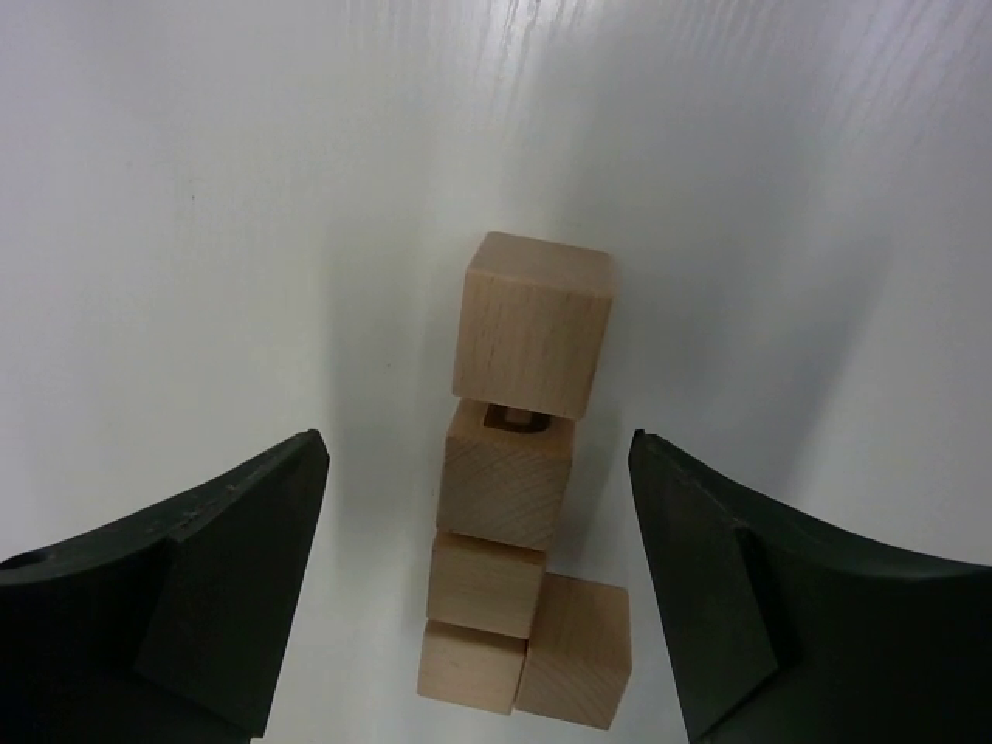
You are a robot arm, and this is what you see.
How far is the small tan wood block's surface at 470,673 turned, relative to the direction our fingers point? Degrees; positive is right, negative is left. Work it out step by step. Normal (right, down, forward): [-0.16, 0.44, -0.88]
Fingers: [0.00, -0.76, 0.65]
Result: -10
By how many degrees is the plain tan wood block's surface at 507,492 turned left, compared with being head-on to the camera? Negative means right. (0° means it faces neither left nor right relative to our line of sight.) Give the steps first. Normal (right, down, forward): [-0.15, 0.44, -0.89]
Result: 10
